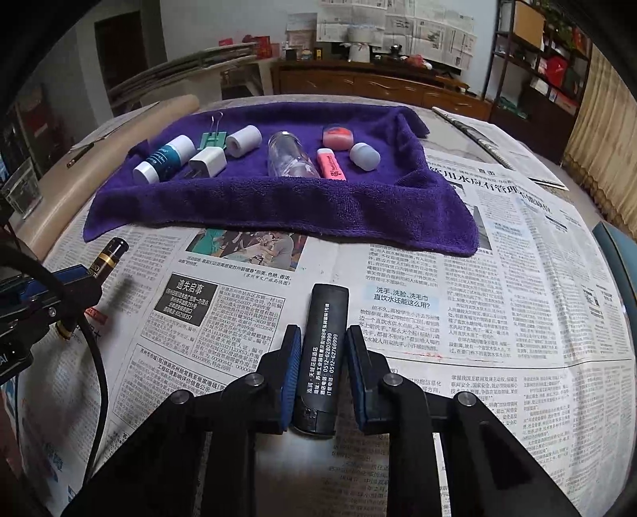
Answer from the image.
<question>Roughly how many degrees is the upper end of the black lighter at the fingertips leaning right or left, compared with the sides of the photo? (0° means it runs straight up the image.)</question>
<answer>Right by 7°</answer>
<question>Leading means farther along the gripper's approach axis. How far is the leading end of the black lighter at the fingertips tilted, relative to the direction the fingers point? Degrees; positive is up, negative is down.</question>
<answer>40</answer>
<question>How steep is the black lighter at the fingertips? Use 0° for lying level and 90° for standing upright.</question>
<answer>0°</answer>
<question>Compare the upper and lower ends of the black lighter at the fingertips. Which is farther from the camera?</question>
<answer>The upper end</answer>
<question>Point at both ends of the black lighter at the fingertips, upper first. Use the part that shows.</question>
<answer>(330, 284) and (312, 437)</answer>
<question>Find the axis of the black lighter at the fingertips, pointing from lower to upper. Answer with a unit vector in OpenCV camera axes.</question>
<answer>x=0.12, y=-0.78, z=0.62</answer>
